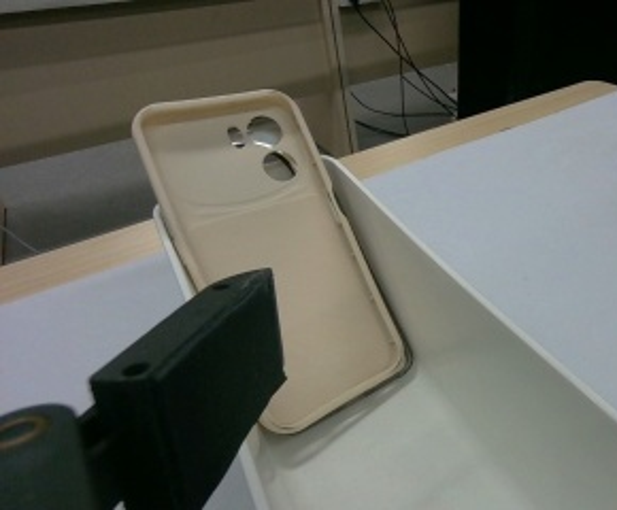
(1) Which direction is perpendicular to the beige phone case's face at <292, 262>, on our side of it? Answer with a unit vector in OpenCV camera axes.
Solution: [0.12, -0.22, -0.97]
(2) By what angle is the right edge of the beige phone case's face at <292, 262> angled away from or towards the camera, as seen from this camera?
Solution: Away by 5°
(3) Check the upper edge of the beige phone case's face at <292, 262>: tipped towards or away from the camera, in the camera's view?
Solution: Away
